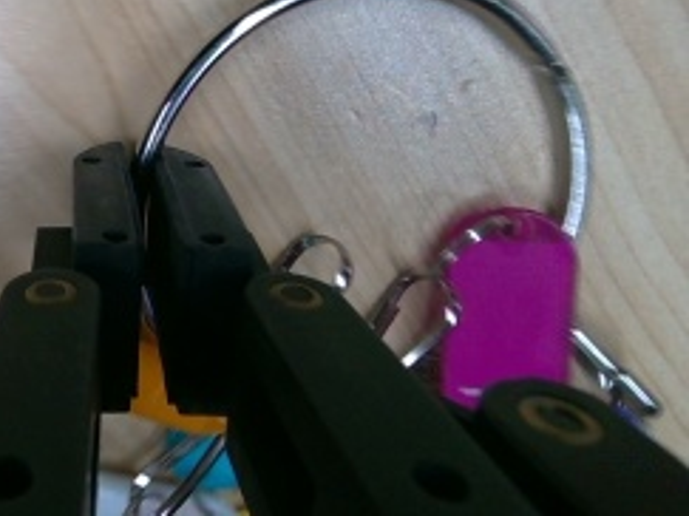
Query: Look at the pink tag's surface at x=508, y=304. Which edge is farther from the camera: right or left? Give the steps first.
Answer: Normal (right, down, forward): (0.30, 0.37, -0.88)
Result: right
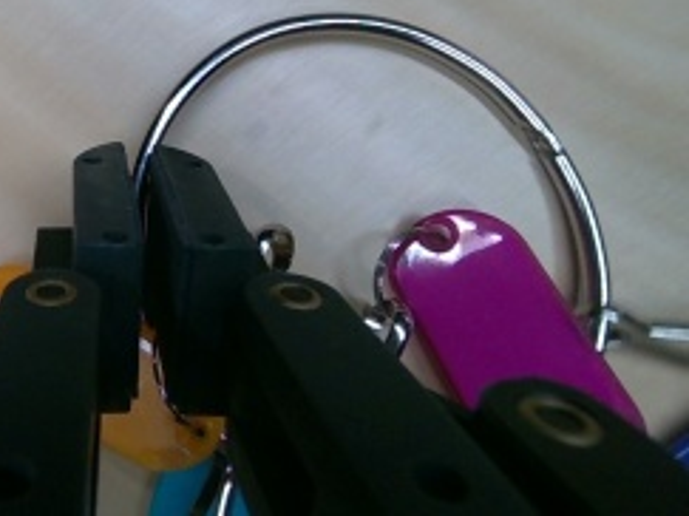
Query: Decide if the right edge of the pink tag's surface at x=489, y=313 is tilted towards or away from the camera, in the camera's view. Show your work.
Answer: Normal (right, down, forward): (0.28, 0.01, -0.96)
Result: away
